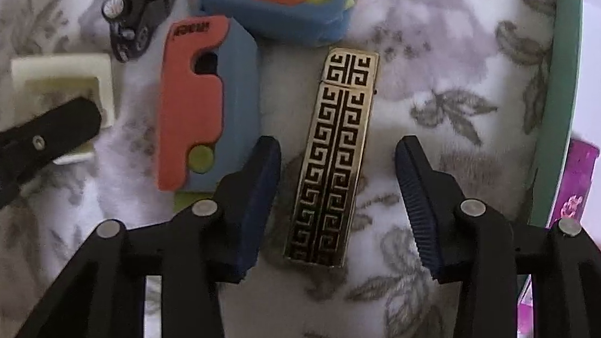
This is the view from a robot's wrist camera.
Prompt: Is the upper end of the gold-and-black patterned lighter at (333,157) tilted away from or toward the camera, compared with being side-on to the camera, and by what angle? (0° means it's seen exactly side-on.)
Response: 6 deg away

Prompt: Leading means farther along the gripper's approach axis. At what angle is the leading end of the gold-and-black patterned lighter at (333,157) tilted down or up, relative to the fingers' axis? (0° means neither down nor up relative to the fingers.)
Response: 52 deg up

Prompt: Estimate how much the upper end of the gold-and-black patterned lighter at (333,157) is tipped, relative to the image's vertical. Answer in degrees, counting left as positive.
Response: -11

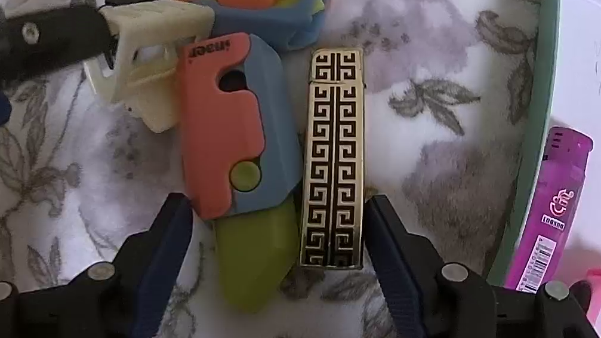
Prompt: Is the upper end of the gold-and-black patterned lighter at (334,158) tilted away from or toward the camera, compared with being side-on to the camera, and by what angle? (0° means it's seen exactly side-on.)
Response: 13 deg away

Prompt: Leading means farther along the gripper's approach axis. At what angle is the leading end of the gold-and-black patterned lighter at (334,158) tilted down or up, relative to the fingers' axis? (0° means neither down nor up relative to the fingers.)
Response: 55 deg up

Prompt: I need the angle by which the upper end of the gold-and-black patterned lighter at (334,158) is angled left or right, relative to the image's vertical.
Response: 1 deg right

